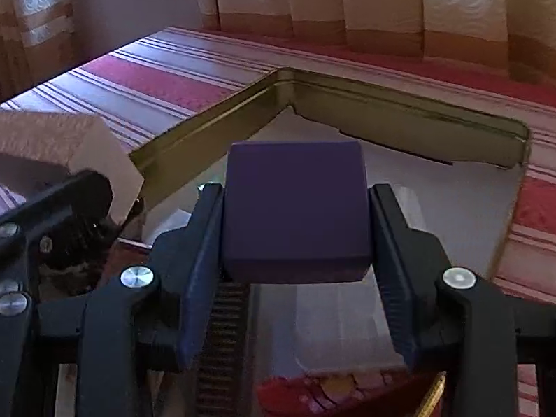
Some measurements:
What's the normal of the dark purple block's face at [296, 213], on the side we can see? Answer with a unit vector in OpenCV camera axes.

x=-0.04, y=-0.44, z=-0.90

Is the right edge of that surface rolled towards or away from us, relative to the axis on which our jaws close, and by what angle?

towards by 1 deg

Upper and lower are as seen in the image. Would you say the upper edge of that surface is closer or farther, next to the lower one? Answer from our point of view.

farther

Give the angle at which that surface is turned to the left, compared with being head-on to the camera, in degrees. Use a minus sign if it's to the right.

0

